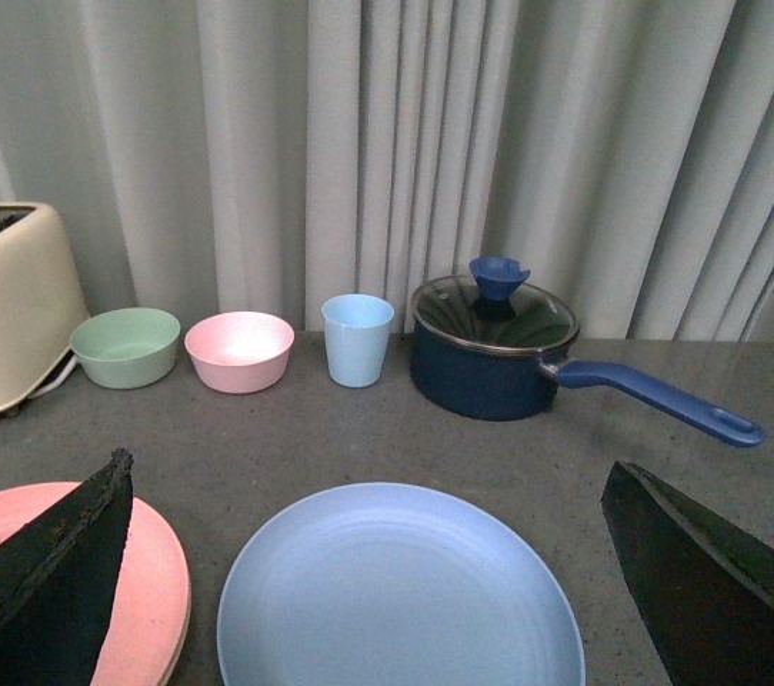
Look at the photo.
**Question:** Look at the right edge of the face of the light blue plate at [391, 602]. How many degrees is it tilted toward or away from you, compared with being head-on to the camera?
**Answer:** Away by 7 deg

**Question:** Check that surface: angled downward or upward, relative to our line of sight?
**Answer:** Up

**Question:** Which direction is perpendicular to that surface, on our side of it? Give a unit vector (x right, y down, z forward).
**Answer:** [0.08, -0.84, -0.53]

